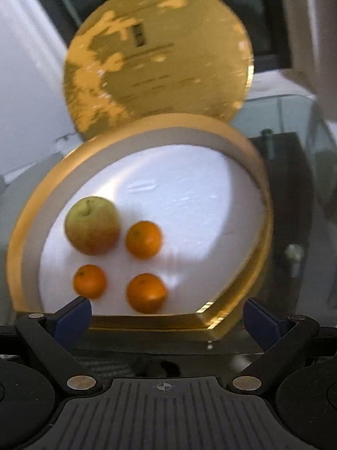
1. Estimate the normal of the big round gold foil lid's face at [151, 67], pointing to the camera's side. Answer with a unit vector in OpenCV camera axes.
[-0.29, 0.29, -0.91]
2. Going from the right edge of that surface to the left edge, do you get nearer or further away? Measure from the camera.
Further away
